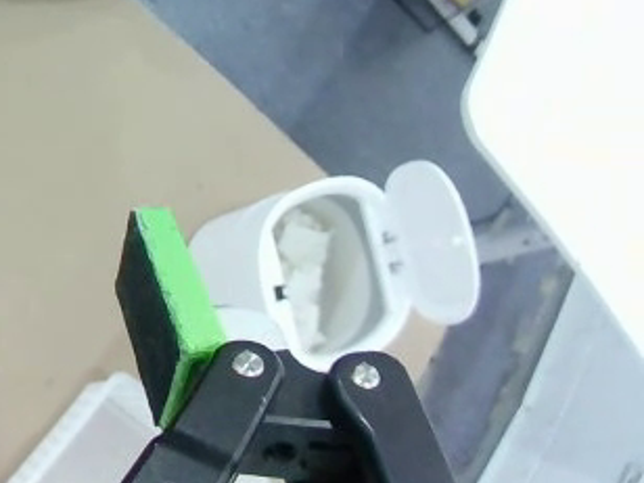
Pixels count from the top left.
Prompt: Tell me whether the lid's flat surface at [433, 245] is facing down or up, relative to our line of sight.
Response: Down.

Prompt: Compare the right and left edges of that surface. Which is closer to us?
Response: The right edge.

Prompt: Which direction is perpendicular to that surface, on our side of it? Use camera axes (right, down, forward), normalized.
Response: (-0.92, 0.24, -0.31)

